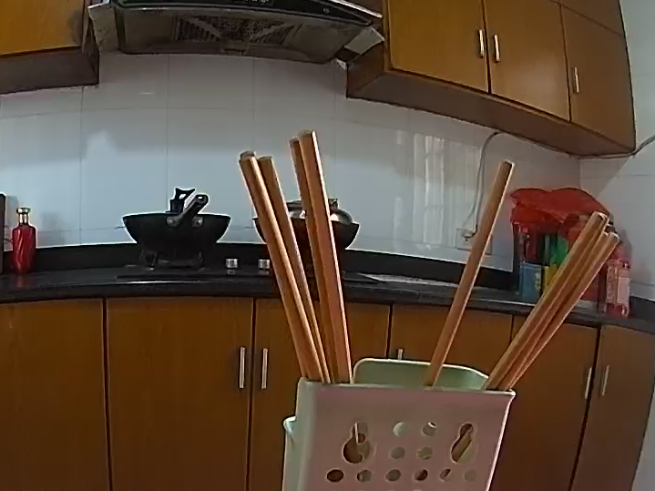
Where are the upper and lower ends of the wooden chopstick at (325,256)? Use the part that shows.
(300,132) and (344,382)
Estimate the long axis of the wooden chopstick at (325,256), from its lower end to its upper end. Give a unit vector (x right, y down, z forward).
x=-0.13, y=-0.87, z=-0.47
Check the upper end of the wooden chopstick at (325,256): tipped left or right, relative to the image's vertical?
left
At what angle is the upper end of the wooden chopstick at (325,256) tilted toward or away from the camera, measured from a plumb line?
toward by 30 degrees
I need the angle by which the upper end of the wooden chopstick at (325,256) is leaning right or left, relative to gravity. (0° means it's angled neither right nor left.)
left by 13 degrees
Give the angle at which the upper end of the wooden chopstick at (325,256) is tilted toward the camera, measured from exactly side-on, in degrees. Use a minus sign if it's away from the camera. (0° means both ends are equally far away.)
31
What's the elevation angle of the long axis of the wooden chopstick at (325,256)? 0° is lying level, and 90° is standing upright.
58 degrees
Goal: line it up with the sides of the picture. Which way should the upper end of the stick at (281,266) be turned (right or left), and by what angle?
turn it right by 16 degrees
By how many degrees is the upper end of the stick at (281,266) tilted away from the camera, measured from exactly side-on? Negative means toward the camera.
-23
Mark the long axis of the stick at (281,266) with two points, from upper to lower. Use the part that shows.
(245,151) and (313,382)
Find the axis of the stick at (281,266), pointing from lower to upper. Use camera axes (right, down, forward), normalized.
x=-0.21, y=-0.91, z=-0.35
